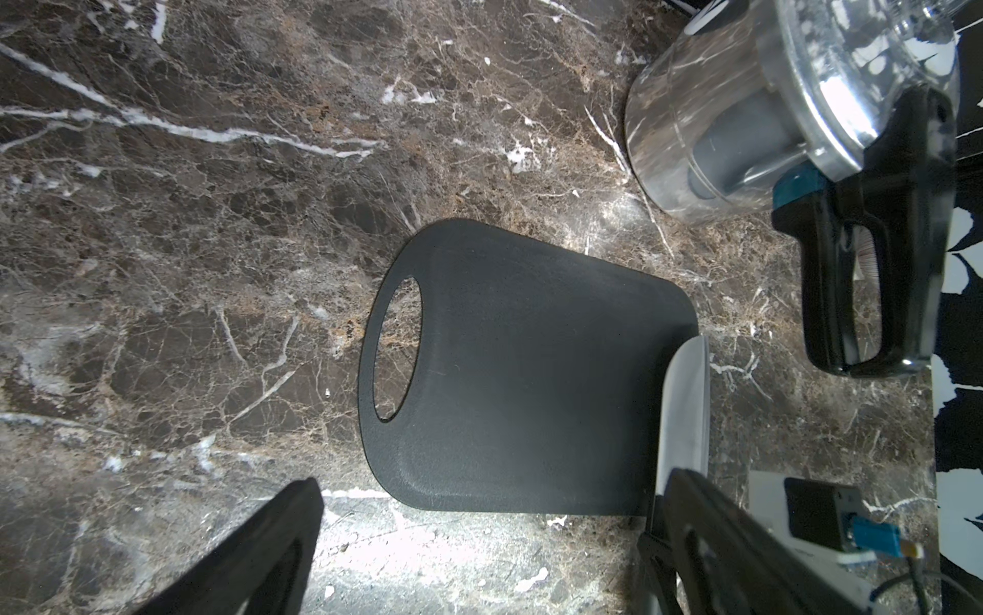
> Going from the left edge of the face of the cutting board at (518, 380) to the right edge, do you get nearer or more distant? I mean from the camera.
more distant
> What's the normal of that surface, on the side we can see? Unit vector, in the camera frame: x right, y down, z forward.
x=0.34, y=-0.10, z=-0.93
